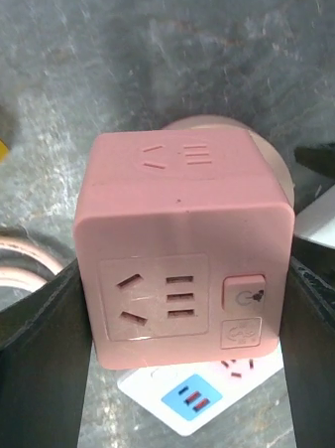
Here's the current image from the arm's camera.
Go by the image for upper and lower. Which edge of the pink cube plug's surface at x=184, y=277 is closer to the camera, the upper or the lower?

Upper

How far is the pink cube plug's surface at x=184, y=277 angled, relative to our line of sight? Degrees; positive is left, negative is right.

-5

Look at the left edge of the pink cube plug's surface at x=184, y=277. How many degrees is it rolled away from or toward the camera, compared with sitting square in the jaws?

Toward by 5°

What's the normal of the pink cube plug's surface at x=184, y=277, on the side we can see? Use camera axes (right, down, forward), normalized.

x=0.04, y=0.49, z=-0.87

